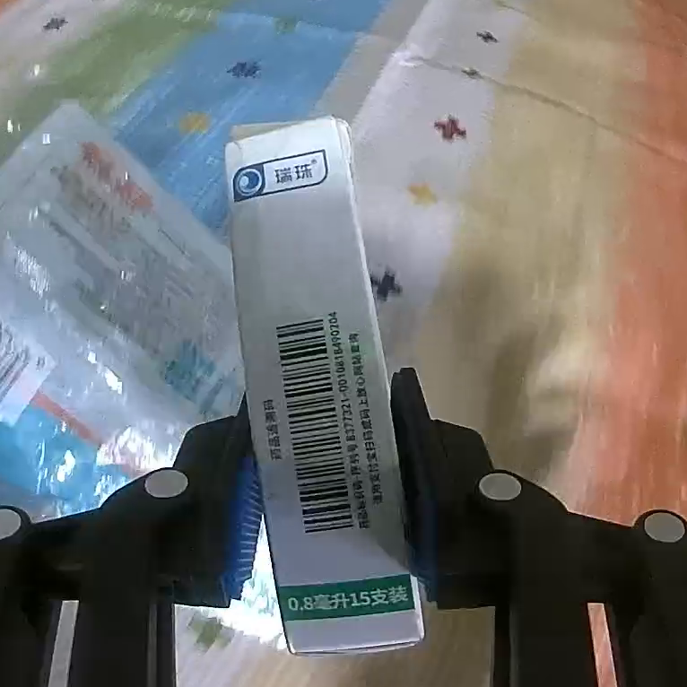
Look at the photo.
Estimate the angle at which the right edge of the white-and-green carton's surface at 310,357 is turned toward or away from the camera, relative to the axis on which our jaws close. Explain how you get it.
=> Normal (right, down, forward): x=-0.10, y=-0.09, z=-0.99
Line between the fingertips: x=1.00, y=0.00, z=0.03
Result: Toward the camera by 7 degrees.
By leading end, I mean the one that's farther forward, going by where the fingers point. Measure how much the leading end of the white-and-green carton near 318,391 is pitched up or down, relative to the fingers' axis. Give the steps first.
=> Ends: upper 285,121; lower 356,656
Axis, lower to upper (right, down, forward): x=-0.14, y=-0.99, z=0.10
Fingers: x=-0.02, y=-0.41, z=0.91
Result: Up by 60 degrees.
